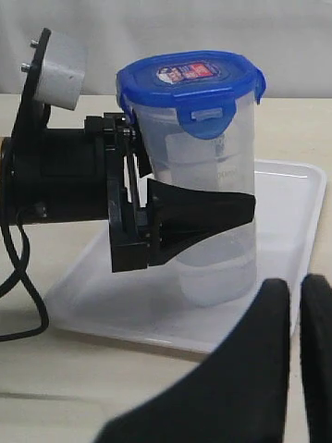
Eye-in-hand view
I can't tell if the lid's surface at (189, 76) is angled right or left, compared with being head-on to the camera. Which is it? left
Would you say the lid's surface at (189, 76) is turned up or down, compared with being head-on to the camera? up
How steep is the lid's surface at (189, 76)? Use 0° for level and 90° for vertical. 2 degrees
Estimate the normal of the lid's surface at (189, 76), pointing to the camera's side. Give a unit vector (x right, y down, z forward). (-0.17, -0.78, -0.60)
